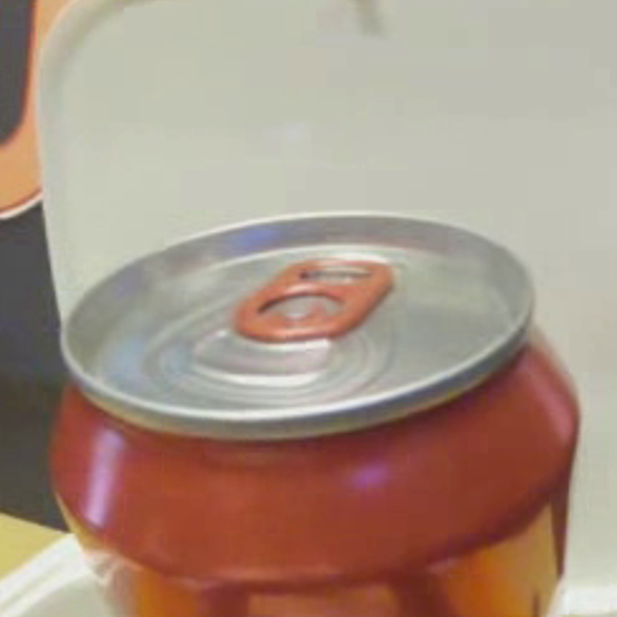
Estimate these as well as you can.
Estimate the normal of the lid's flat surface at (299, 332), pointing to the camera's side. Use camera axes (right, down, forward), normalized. x=-0.12, y=-0.84, z=-0.53
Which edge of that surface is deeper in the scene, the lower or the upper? upper
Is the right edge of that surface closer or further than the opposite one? closer
